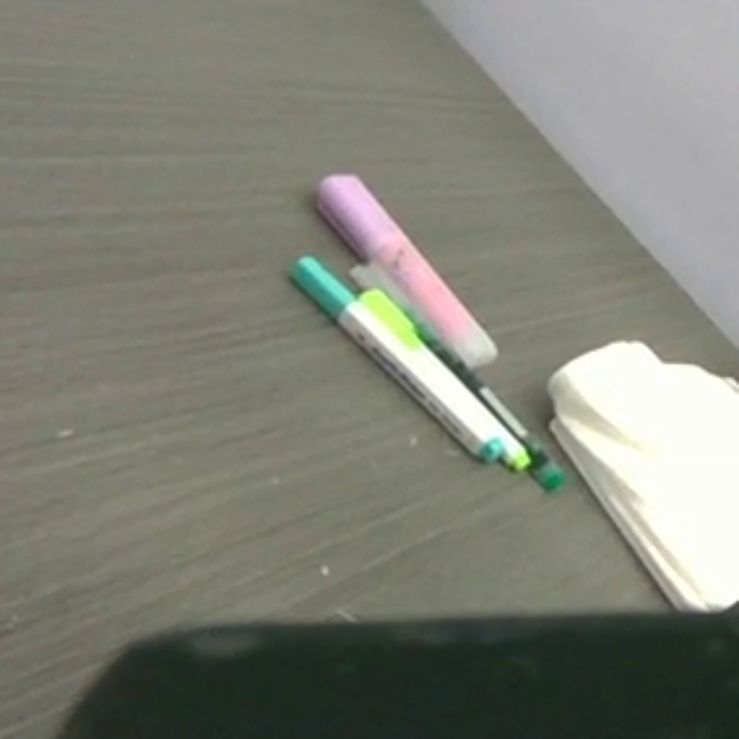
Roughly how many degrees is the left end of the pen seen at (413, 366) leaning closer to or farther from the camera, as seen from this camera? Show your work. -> Ends: left (300, 259); right (518, 466)
Axis, right to left (right, down, forward): x=-0.66, y=-0.71, z=0.26
Result: 14 degrees farther.
